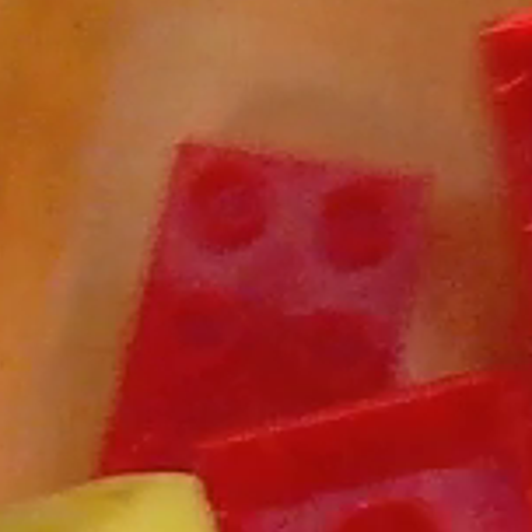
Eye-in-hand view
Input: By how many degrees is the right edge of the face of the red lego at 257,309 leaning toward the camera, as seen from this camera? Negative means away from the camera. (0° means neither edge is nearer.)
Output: 1
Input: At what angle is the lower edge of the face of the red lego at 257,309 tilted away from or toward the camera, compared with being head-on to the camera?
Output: 9 degrees toward.
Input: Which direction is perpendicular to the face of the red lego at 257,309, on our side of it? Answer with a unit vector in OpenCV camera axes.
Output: (-0.02, -0.18, -0.98)
